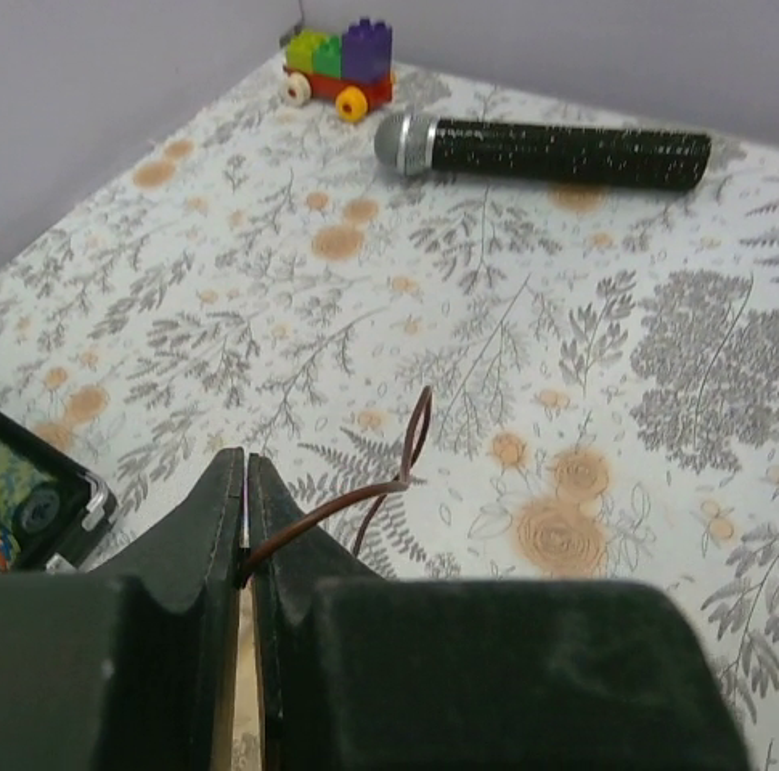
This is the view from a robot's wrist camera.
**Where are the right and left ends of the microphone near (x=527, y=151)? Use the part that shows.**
(x=706, y=165) and (x=374, y=140)

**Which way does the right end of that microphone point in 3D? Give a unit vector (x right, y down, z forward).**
(0.98, 0.17, -0.06)

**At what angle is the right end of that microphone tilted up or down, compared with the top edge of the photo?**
Down by 4 deg

